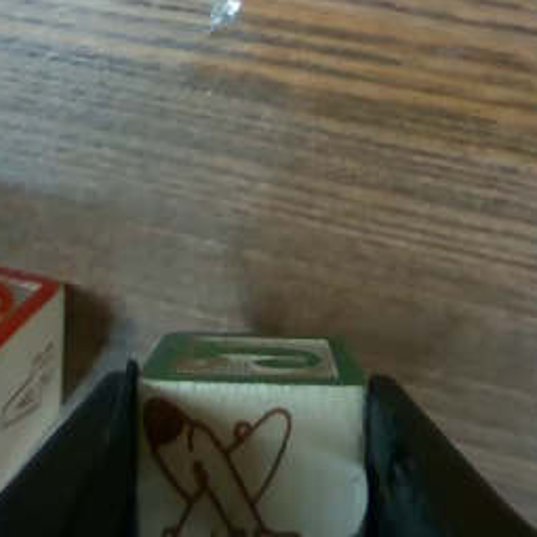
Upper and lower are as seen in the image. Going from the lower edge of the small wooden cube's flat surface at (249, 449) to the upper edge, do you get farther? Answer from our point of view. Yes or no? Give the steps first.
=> Normal (right, down, forward): (0.03, 0.22, -0.98)
Result: No
